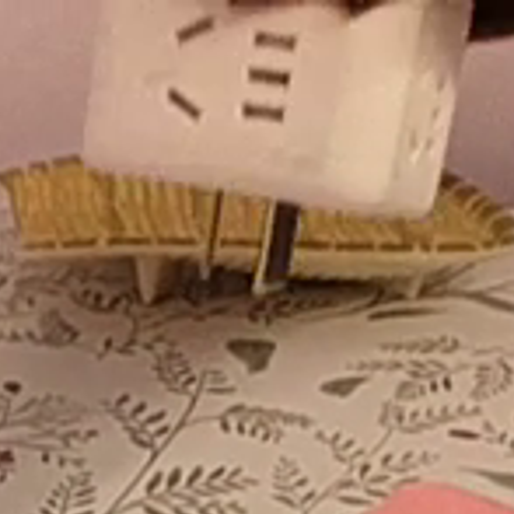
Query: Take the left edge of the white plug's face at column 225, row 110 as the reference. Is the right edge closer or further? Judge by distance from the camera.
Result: closer
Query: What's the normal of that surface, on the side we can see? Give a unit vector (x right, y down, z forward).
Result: [-0.36, 0.05, -0.93]
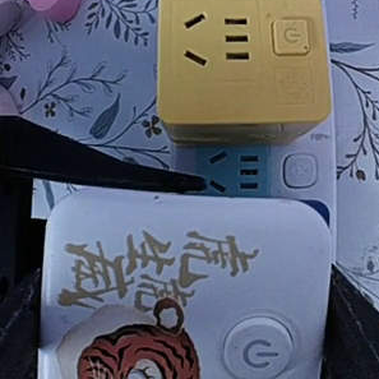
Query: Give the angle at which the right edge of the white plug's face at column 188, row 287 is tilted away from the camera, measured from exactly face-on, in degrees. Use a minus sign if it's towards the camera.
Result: 0
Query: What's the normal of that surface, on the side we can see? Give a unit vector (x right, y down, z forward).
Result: [0.00, 0.09, -1.00]
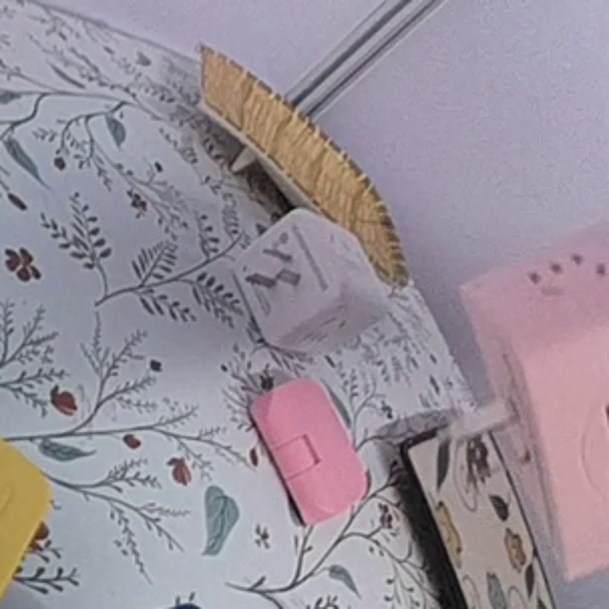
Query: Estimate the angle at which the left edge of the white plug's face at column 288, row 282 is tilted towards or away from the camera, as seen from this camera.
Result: away from the camera by 36 degrees
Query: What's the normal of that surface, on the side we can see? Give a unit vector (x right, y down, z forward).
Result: [-0.56, -0.02, -0.83]
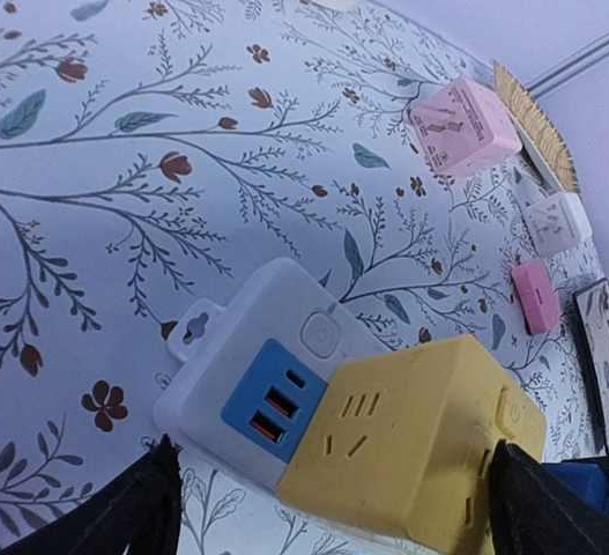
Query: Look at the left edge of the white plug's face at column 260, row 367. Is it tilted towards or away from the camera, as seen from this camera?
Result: towards the camera
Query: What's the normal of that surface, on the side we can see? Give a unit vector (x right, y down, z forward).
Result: [0.53, -0.30, -0.79]
